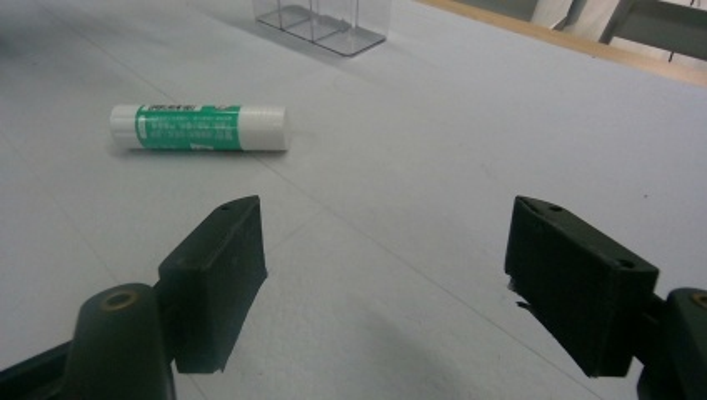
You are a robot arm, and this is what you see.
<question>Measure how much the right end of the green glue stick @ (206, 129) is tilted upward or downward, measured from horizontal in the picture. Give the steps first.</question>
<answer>Ends: right (287, 131); left (111, 126)
Result: 1° downward</answer>
